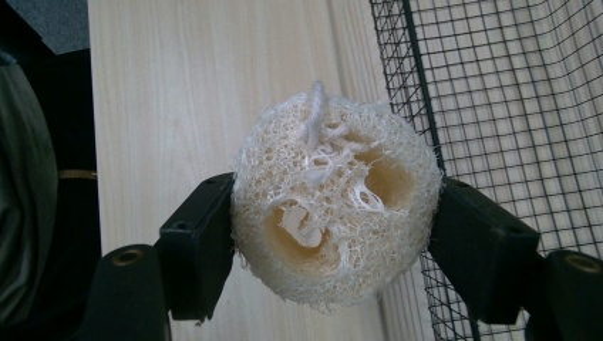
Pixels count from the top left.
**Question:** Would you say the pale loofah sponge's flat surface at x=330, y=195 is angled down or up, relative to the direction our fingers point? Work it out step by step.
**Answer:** Normal (right, down, forward): x=0.02, y=0.12, z=-0.99
Fingers: x=-0.01, y=-0.31, z=0.95
Result: Up.

